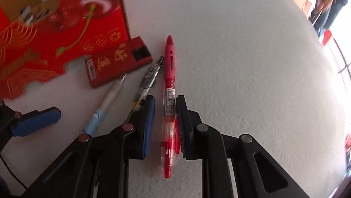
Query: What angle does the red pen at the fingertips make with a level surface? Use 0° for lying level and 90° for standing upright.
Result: 2°
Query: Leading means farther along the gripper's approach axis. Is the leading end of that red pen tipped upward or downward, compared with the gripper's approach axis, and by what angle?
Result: 42° up
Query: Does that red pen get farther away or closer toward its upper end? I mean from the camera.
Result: farther away
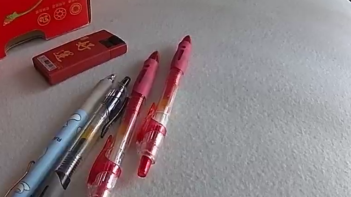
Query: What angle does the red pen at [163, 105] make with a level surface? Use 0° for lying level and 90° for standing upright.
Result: 1°
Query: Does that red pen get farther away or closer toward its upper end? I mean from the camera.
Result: farther away
